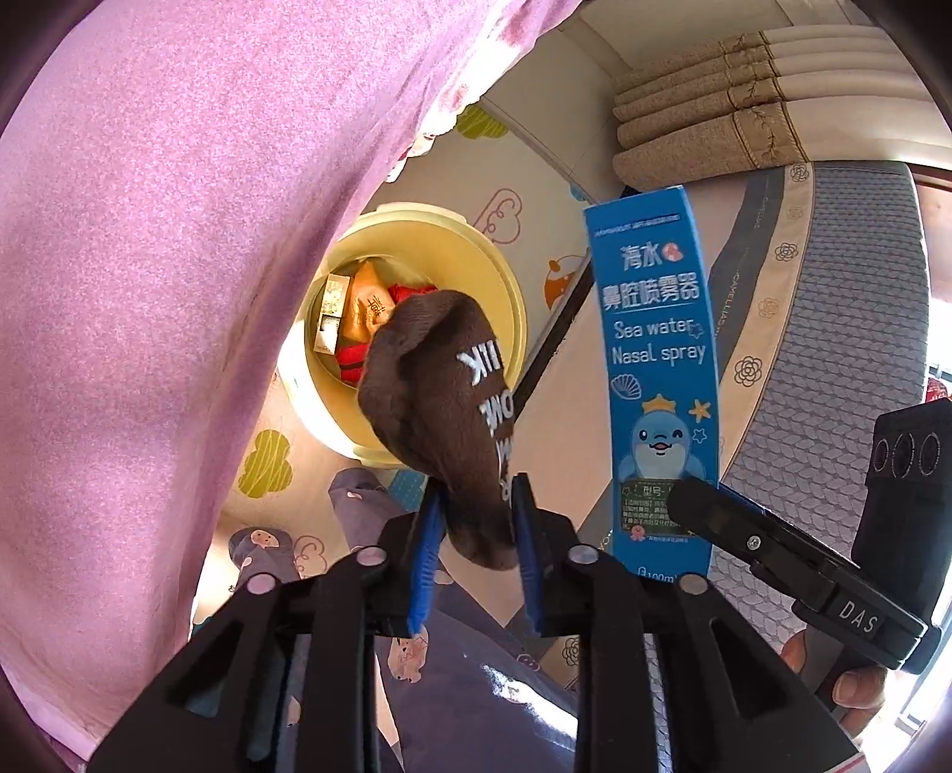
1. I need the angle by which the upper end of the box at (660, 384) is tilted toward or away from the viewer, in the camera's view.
4 deg toward
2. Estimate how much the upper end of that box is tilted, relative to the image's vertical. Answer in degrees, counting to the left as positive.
-1
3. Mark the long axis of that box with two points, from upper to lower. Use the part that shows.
(647, 189) and (637, 578)
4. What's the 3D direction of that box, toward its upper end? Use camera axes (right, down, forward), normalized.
x=-0.01, y=-1.00, z=-0.06
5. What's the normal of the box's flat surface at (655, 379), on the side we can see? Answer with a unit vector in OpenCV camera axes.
x=-0.55, y=0.06, z=-0.83
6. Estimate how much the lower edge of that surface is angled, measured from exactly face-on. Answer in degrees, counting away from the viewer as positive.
2
